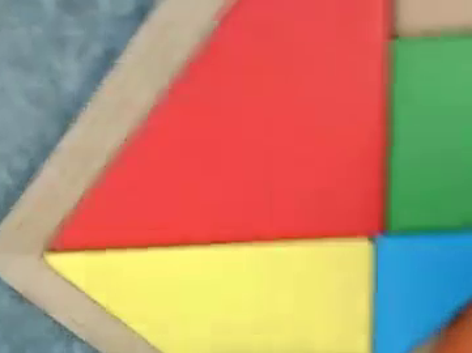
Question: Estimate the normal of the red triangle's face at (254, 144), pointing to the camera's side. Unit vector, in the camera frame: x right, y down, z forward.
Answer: x=-0.07, y=0.17, z=-0.98

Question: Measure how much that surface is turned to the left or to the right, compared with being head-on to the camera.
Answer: Left by 2 degrees.

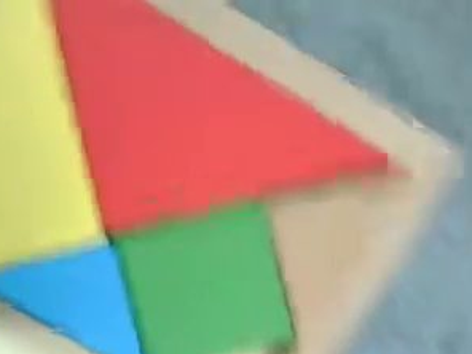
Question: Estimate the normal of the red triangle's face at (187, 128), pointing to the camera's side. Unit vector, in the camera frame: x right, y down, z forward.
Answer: x=0.24, y=-0.23, z=-0.94

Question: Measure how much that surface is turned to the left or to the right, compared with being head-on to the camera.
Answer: Right by 11 degrees.

